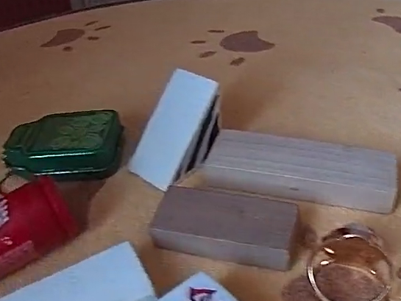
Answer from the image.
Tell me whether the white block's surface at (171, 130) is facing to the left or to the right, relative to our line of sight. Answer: left
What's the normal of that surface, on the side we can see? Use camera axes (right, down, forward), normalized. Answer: [-0.51, -0.22, -0.83]
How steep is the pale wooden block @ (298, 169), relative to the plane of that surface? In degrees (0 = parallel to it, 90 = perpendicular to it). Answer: 15 degrees
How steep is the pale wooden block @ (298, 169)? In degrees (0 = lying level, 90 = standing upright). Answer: 0 degrees
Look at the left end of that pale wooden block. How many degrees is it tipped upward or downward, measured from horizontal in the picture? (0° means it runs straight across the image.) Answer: 8 degrees up
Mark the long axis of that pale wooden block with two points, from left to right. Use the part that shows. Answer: (197, 156) and (399, 186)
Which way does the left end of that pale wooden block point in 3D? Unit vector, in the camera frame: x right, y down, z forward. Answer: [-0.94, -0.11, 0.31]
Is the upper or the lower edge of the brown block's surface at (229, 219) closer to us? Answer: lower
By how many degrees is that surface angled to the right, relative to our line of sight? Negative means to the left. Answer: -6
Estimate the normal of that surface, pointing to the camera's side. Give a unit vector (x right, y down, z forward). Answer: [-0.12, -0.76, -0.64]
